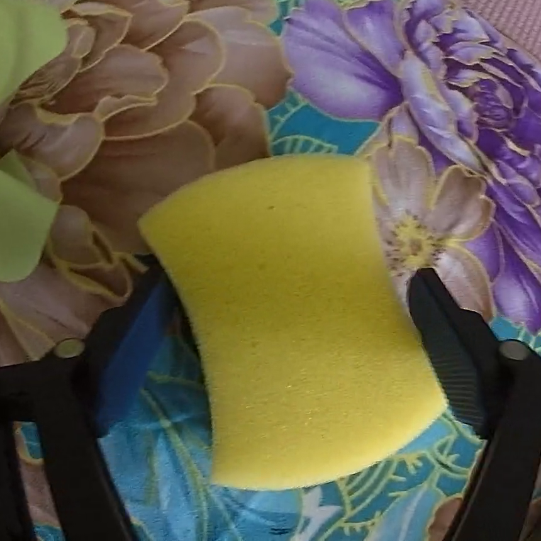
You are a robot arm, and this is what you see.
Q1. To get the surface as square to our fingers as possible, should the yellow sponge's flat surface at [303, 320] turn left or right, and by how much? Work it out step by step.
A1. Normal (right, down, forward): x=-0.05, y=-0.13, z=-0.99
Fingers: x=0.04, y=-0.50, z=0.86
Result: turn it right by 1 deg

